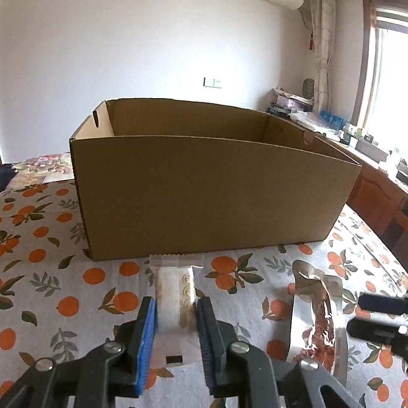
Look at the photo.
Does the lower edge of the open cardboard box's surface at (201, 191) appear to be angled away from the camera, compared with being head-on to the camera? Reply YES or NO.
YES

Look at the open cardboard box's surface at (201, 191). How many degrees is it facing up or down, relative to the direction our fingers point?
Down by 31°

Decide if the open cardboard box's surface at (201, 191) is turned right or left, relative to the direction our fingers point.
Right

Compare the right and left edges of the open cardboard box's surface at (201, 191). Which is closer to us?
The left edge

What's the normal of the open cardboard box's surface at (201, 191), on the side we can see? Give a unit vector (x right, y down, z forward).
(0.28, 0.58, -0.77)

